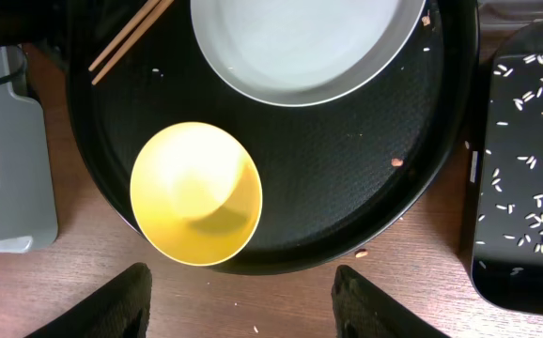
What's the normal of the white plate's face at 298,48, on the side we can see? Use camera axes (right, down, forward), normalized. [-0.19, 0.09, -0.98]
